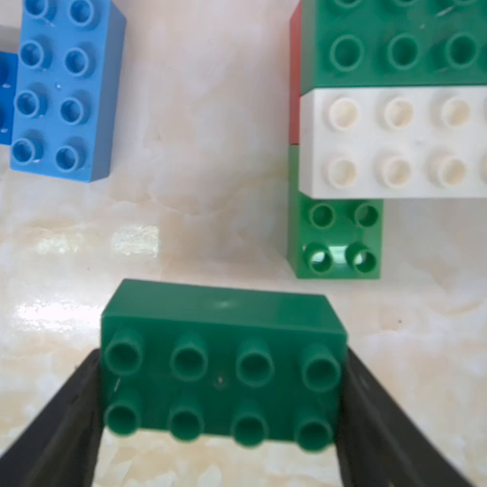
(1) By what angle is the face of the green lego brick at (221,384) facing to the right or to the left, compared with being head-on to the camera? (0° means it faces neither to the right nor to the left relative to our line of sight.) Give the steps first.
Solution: Normal (right, down, forward): x=0.09, y=0.23, z=-0.97
Result: right by 2 degrees
